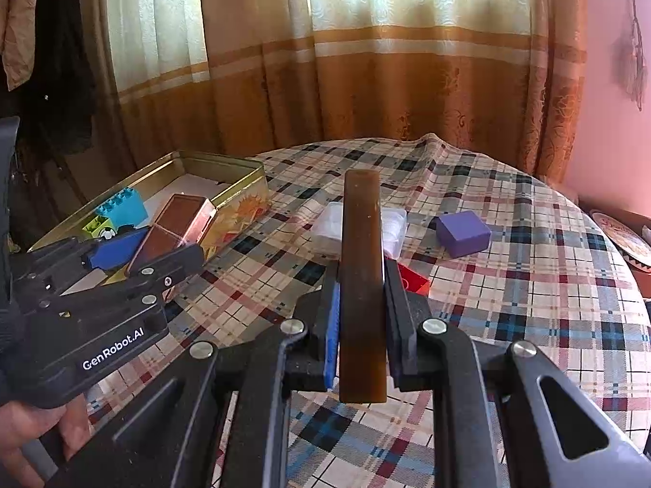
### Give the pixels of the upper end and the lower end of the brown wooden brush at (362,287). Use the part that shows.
(361,169) and (362,403)

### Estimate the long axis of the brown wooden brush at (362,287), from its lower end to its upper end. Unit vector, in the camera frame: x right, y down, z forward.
[0.05, -0.90, 0.43]

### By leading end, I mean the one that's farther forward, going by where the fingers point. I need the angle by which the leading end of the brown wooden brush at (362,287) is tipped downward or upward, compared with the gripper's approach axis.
40 degrees upward.

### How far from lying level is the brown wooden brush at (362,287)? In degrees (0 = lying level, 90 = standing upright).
23 degrees.

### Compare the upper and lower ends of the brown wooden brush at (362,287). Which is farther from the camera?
The upper end.

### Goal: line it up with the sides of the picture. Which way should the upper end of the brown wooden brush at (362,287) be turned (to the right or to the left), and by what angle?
0 degrees.

